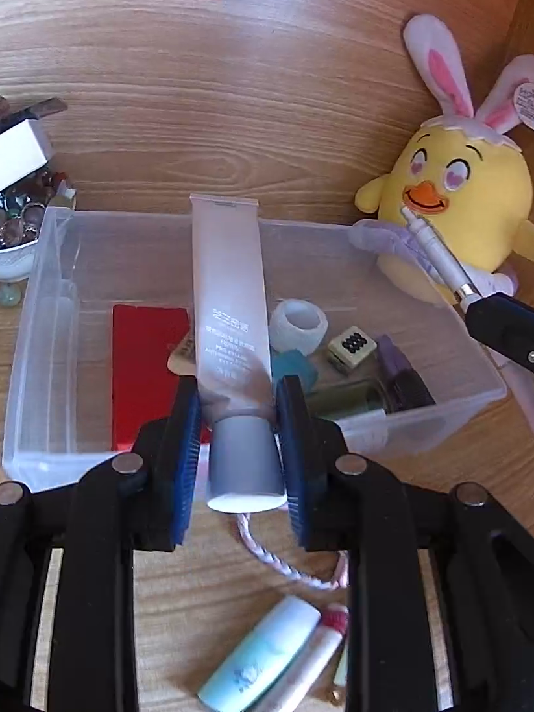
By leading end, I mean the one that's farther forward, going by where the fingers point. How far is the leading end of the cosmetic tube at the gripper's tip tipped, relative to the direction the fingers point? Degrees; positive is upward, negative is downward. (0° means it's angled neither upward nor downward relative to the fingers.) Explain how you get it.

Ends: upper (223, 193); lower (247, 514)
Axis, lower to upper (right, down, forward): x=-0.11, y=-0.84, z=0.54
Fingers: x=-0.07, y=-0.42, z=0.90
Result: 32

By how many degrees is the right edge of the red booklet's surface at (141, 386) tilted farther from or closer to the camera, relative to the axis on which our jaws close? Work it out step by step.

Normal (right, down, forward): x=0.16, y=-0.80, z=-0.57
Line between the fingertips: x=1.00, y=0.00, z=0.08
Result: Farther by 7 degrees.

